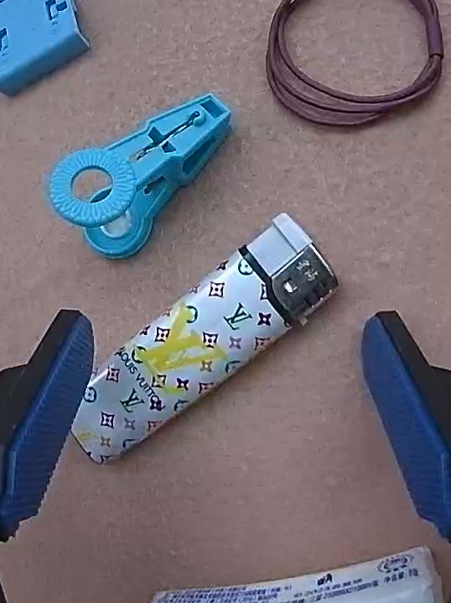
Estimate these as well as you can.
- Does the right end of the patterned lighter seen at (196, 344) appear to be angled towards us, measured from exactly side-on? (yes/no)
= yes
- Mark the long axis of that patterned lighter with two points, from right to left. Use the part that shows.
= (313, 240) and (75, 442)
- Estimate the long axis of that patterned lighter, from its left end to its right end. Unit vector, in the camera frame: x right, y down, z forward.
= x=0.74, y=-0.65, z=-0.17
